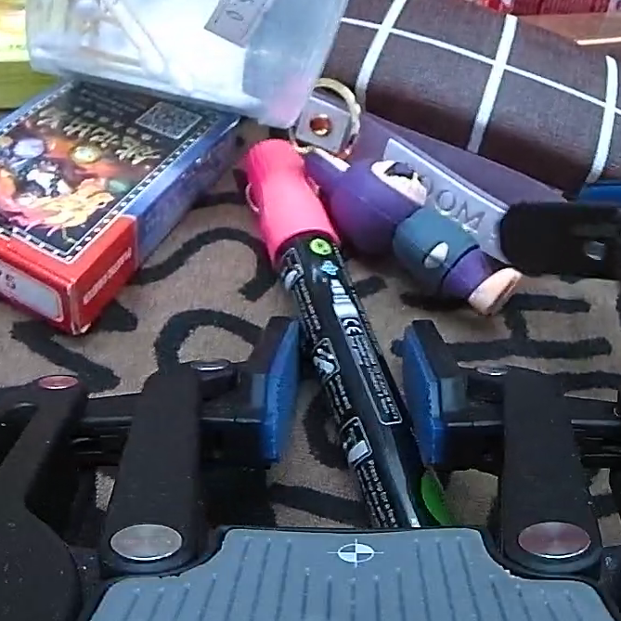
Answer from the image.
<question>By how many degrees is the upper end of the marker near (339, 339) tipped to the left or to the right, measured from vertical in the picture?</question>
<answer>22 deg to the left.</answer>
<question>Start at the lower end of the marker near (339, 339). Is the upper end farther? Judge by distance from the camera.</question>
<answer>Yes.</answer>
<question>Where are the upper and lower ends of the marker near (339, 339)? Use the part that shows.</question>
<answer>(262, 140) and (421, 535)</answer>
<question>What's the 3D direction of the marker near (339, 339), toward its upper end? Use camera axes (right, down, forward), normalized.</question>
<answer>(-0.25, -0.69, 0.68)</answer>
